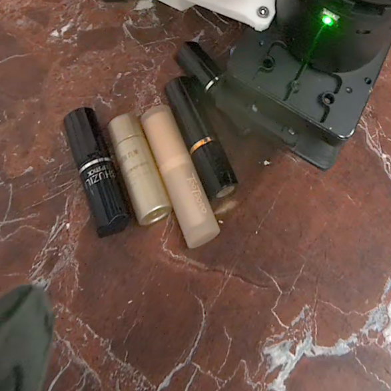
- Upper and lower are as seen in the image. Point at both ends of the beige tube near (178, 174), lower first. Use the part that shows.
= (204, 243) and (153, 108)
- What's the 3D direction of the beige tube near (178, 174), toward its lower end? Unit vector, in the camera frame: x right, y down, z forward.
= (0.39, 0.87, -0.30)
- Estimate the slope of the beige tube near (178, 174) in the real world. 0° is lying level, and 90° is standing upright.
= 0 degrees
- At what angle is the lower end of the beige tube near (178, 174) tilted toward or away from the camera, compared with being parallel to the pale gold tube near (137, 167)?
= 1 degree away
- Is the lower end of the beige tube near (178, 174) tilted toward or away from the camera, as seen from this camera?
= toward
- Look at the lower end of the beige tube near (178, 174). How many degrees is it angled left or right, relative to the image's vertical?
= 21 degrees right
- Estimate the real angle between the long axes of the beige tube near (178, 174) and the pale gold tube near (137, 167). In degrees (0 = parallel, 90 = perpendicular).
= 2 degrees
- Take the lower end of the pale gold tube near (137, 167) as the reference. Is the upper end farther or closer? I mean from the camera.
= farther
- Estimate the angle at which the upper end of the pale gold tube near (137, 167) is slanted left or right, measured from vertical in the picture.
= 20 degrees left
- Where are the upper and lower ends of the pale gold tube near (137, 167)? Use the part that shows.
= (118, 115) and (157, 220)
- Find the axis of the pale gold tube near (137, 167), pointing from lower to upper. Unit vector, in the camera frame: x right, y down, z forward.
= (-0.41, -0.86, 0.31)
